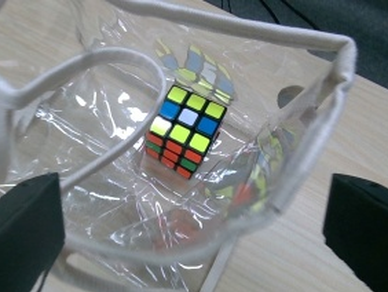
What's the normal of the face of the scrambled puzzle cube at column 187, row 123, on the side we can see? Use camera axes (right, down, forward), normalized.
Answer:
[0.11, -0.41, -0.91]
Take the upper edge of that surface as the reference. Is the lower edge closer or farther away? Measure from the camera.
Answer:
closer
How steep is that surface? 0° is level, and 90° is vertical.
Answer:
3 degrees
